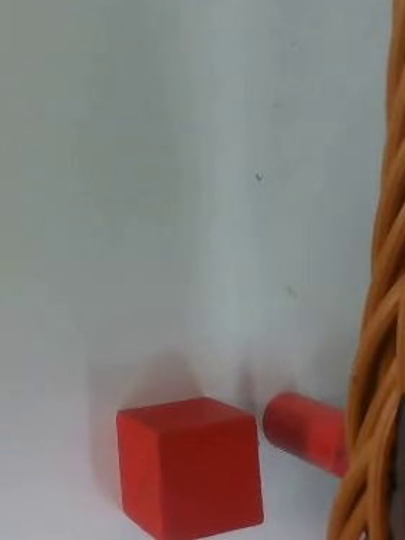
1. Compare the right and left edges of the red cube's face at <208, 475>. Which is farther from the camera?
the right edge
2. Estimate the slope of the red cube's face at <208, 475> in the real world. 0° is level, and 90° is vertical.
1°
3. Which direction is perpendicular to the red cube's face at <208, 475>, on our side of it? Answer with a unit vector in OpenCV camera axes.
x=0.45, y=0.05, z=-0.89
